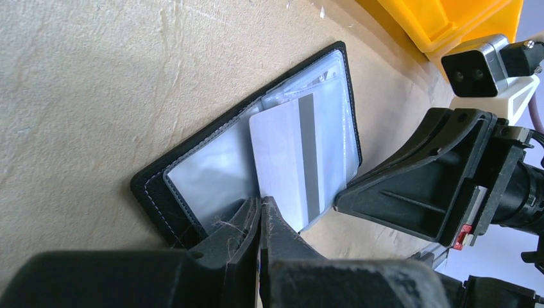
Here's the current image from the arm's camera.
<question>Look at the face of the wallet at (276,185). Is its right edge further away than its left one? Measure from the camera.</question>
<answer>yes</answer>
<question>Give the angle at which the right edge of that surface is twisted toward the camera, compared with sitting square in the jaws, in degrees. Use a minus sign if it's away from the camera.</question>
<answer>-42</answer>
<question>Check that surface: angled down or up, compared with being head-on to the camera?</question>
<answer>down</answer>
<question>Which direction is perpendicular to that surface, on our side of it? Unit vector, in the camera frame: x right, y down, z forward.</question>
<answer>[0.67, 0.20, -0.72]</answer>
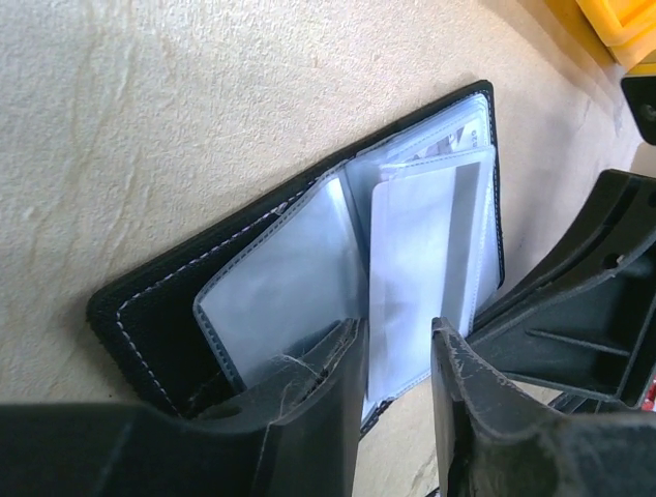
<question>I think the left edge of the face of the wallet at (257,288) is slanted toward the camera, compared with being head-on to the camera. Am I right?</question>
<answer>yes</answer>
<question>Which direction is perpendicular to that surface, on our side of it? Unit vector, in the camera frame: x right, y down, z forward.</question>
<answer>[0.63, 0.16, -0.76]</answer>
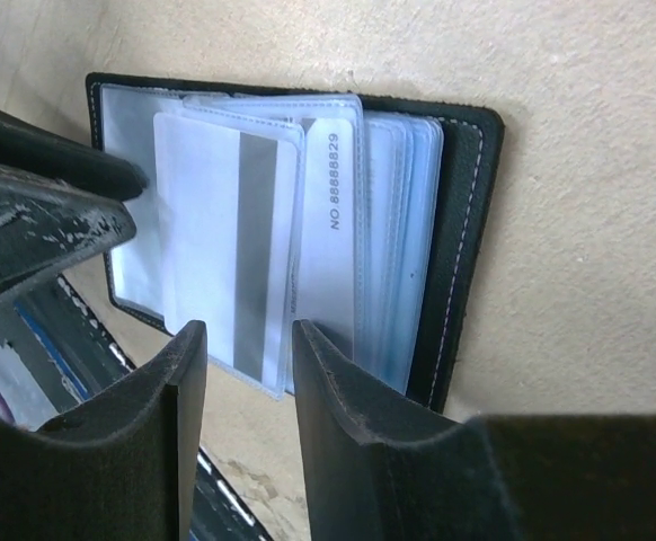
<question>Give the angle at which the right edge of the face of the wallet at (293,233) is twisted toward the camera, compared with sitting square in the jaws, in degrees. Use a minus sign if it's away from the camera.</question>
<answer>39</answer>
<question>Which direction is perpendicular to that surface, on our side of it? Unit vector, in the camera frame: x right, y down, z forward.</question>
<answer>[-0.52, 0.33, -0.79]</answer>
